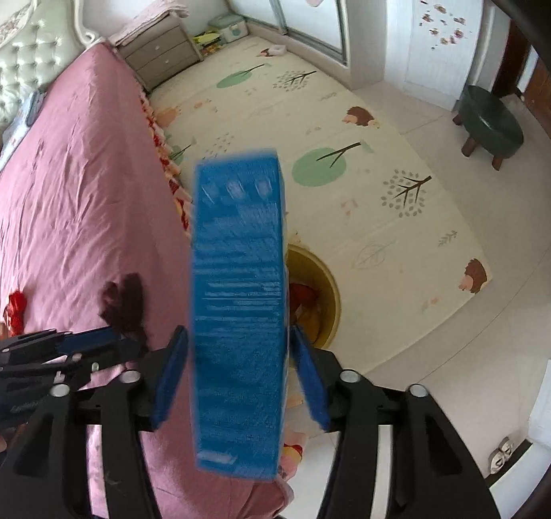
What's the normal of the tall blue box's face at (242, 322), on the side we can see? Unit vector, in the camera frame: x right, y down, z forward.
(-0.13, -0.12, -0.98)
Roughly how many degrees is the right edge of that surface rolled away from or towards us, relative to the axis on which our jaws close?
16° towards us
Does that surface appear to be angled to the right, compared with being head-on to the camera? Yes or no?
no
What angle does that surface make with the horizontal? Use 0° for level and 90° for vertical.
7°
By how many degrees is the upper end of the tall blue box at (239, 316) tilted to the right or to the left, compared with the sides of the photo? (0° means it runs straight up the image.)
1° to the left
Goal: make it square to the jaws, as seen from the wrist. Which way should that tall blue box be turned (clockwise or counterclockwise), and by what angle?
turn it 1° clockwise
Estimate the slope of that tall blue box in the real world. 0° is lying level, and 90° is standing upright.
7°
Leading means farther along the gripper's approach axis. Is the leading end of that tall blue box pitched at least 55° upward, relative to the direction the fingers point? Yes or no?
yes
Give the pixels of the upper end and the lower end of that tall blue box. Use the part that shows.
(237, 150) and (241, 481)
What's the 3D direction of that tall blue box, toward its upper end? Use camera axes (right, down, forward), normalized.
(-0.03, -0.99, 0.12)
